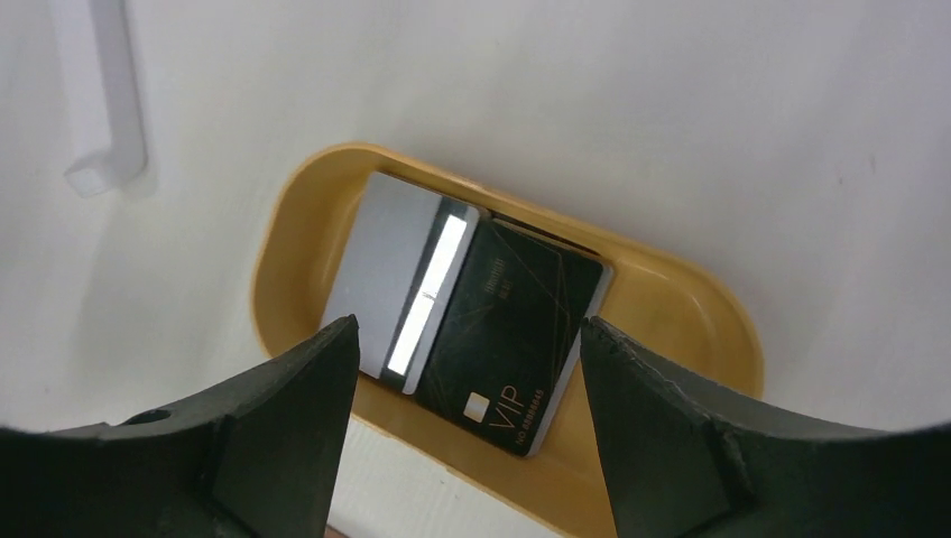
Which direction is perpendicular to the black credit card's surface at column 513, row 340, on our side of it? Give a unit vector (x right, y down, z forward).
x=-0.28, y=0.02, z=-0.96
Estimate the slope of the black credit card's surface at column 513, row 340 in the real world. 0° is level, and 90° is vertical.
2 degrees
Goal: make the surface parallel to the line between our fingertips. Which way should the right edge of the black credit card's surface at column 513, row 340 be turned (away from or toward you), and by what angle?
Turn it 17 degrees away from me
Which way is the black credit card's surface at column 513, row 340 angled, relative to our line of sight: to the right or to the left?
Left
